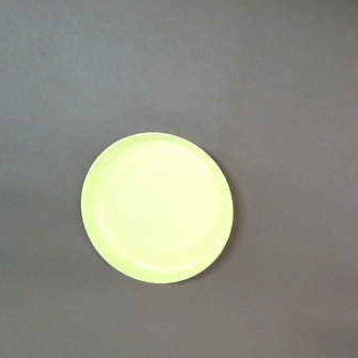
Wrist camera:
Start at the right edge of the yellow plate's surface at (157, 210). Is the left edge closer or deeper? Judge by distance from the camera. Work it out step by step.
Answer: Normal (right, down, forward): [-0.23, 0.02, -0.97]
Result: deeper
